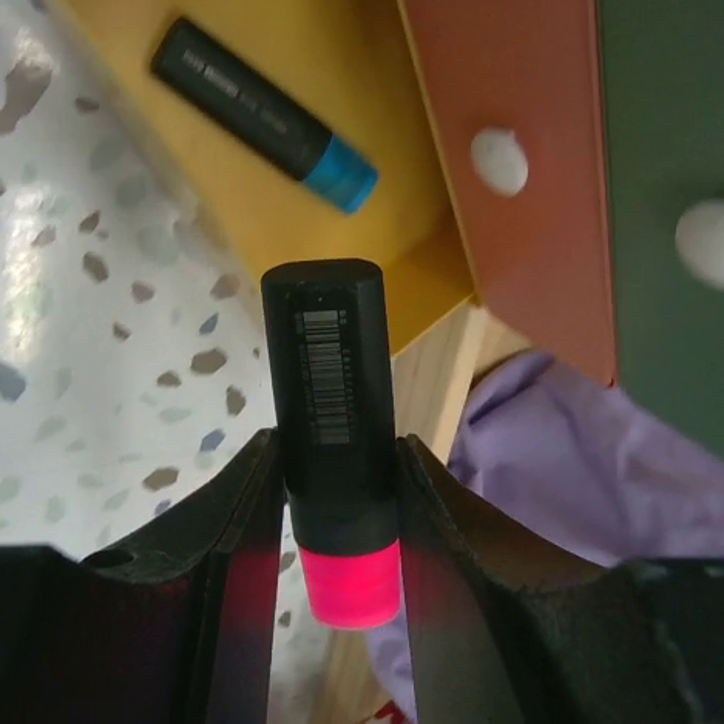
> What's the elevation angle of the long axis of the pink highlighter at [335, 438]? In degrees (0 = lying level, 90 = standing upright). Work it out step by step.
Ends: lower [353, 629]; upper [319, 260]
Axis, upper to lower (right, down, forward): [0.07, 0.94, 0.33]
Up: [0.53, 0.48, -0.70]
Result: 15°.
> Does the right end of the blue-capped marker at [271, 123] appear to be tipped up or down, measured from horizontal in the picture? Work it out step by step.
Ends: right [368, 196]; left [161, 41]
Result: Down.
